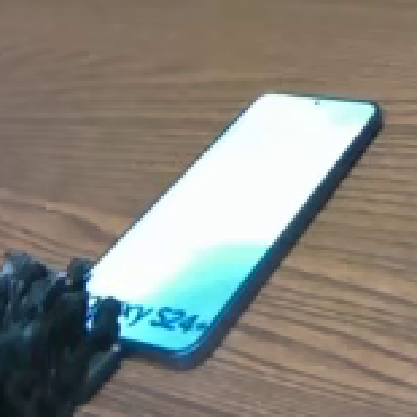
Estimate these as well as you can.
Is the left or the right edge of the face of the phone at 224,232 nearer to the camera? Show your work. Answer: Normal (right, down, forward): (-0.32, -0.75, -0.58)
Result: The right edge
